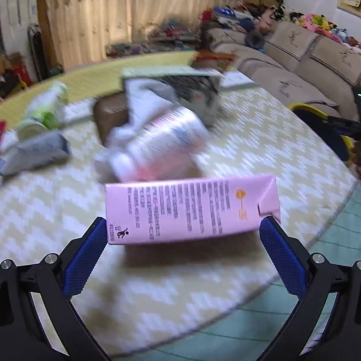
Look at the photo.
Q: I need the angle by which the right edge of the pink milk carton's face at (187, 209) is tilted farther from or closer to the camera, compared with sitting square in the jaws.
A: 5° farther from the camera
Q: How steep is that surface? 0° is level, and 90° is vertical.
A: 21°
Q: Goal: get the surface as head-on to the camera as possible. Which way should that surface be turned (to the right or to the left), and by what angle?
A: Turn it 7° to the left
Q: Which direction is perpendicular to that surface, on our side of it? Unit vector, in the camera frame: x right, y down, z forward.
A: x=0.09, y=-0.24, z=-0.97
